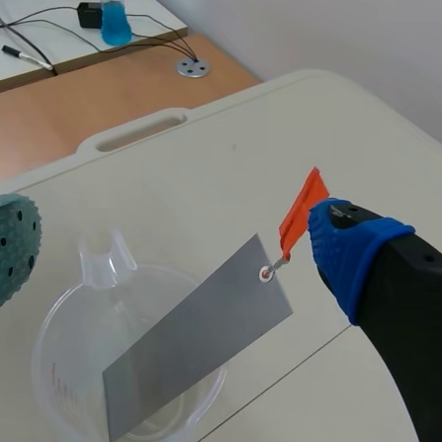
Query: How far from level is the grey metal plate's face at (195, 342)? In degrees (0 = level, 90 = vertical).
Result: 51 degrees
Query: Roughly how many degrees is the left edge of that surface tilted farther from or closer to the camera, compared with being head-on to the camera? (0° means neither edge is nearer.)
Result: farther from the camera by 46 degrees
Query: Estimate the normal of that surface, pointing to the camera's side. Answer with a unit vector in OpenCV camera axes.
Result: (-0.67, -0.17, -0.72)
